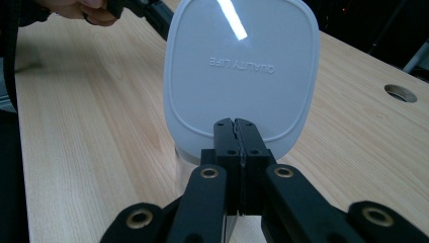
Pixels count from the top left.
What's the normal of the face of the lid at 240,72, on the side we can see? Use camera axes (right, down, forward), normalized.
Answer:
x=0.02, y=0.10, z=-0.99
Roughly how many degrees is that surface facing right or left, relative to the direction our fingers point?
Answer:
1 deg right
